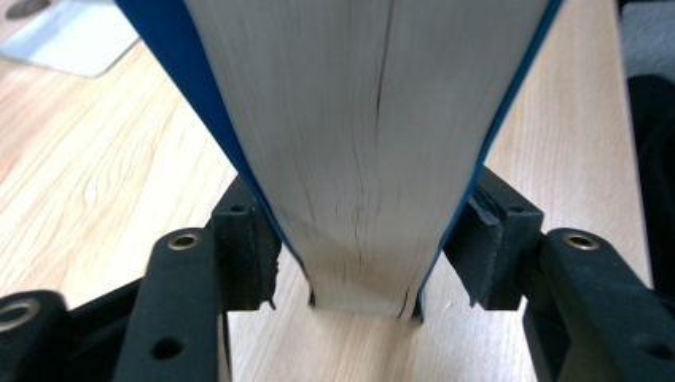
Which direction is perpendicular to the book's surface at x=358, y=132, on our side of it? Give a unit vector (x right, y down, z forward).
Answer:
(-0.09, 0.76, -0.64)
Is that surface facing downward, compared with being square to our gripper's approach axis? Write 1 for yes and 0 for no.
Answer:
1
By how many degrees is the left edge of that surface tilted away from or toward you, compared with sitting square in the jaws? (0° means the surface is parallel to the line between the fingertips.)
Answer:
away from me by 5 degrees
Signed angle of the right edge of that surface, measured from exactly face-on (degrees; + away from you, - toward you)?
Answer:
-3
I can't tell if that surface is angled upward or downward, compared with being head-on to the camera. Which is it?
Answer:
downward
